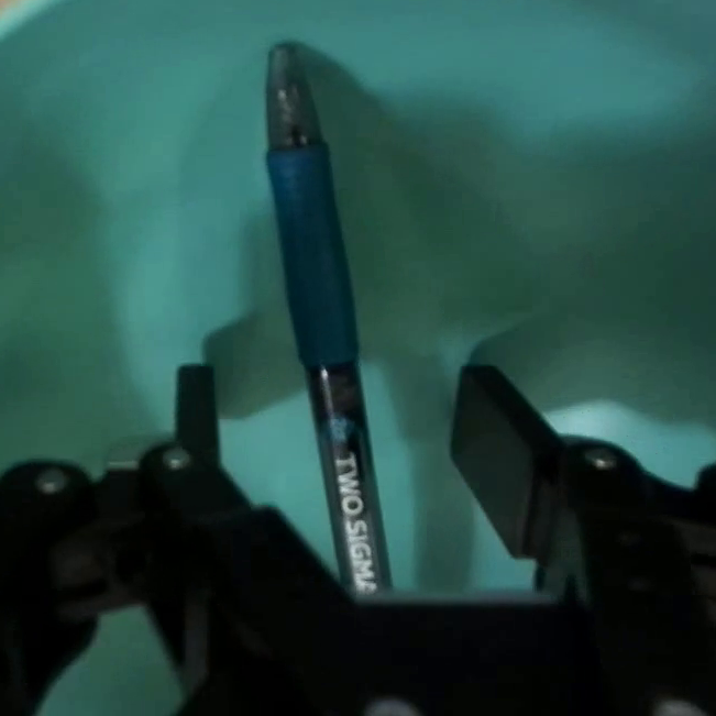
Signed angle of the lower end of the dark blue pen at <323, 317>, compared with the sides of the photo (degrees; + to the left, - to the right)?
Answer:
-9
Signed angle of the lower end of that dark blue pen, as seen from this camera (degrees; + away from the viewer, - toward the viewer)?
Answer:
24
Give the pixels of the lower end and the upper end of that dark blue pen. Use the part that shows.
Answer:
<369, 593> and <278, 45>
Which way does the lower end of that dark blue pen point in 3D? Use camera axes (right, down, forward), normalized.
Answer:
(0.13, 0.90, 0.42)
